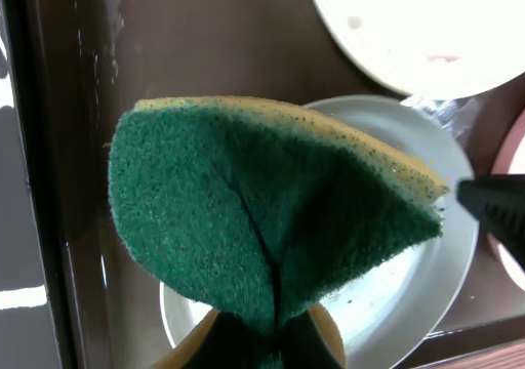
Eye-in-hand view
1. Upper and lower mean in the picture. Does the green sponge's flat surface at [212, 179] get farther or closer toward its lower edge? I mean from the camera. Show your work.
Normal (right, down, forward): (-0.08, 0.20, -0.98)
Result: farther
